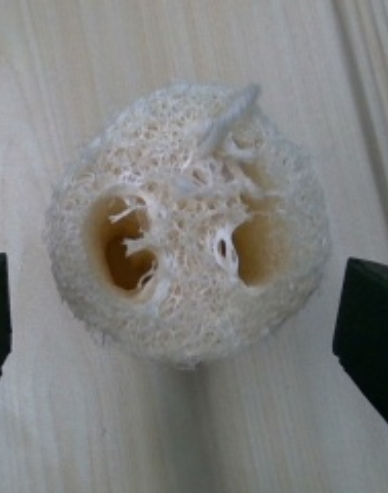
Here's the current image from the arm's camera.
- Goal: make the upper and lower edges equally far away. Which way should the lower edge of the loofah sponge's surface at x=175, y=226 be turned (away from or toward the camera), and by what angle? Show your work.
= Normal (right, down, forward): x=0.07, y=0.04, z=-1.00
Result: 0°
